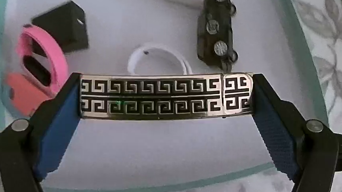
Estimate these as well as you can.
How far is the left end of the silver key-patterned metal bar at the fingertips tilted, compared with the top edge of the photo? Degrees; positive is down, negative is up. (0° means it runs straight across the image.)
2
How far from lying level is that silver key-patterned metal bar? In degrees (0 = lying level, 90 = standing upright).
10°
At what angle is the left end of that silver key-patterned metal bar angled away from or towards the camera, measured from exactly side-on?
3° towards
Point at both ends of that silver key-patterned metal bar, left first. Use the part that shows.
x=78, y=98 and x=254, y=93
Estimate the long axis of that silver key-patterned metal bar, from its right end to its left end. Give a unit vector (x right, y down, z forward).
[-1.00, 0.03, -0.06]
